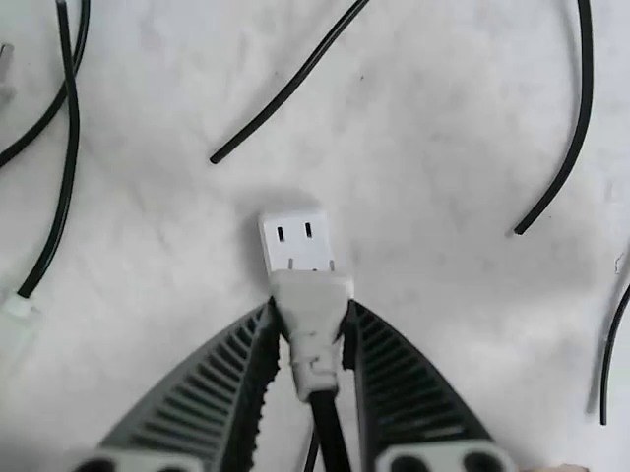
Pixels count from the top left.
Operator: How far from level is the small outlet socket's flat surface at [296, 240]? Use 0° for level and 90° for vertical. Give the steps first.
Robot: Normal (right, down, forward): [0.18, 0.15, -0.97]
Up: [0.10, 0.19, -0.98]
Result: 5°
